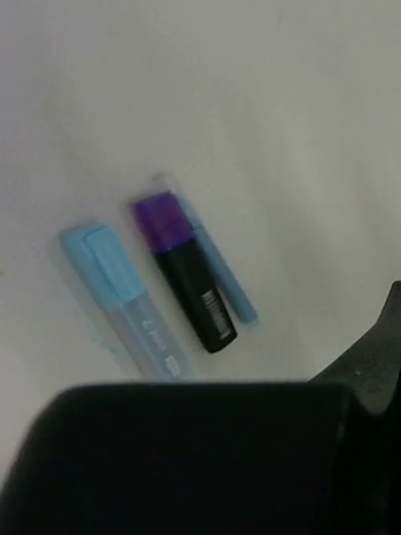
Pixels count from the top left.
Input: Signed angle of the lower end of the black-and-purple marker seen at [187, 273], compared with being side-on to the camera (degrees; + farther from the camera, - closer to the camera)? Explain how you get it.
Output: Ends: lower [224, 348]; upper [151, 196]
Axis, upper to lower (right, down, forward): (0.40, 0.90, 0.17)
Result: 10
